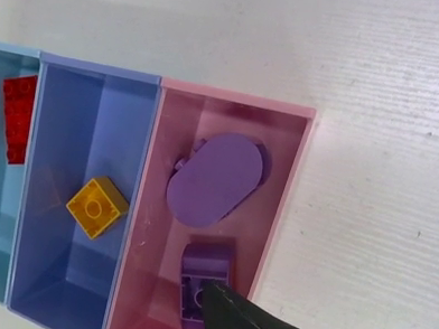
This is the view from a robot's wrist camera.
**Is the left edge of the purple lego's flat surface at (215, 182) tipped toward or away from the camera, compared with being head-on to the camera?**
away

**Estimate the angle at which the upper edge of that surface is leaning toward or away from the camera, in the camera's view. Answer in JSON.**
{"direction": "toward", "degrees": 5}

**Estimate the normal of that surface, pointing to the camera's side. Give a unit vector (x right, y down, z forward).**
x=-0.23, y=0.05, z=-0.97

